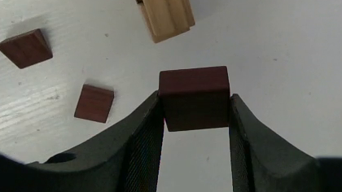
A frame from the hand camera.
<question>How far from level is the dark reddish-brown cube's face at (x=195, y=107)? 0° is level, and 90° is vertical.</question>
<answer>33°</answer>
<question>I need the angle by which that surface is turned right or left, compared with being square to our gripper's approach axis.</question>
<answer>right by 5°</answer>
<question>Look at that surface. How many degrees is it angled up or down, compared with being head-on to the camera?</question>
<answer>down by 53°</answer>
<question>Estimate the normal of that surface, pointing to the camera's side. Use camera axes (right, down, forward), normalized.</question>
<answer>(-0.01, 0.78, -0.63)</answer>
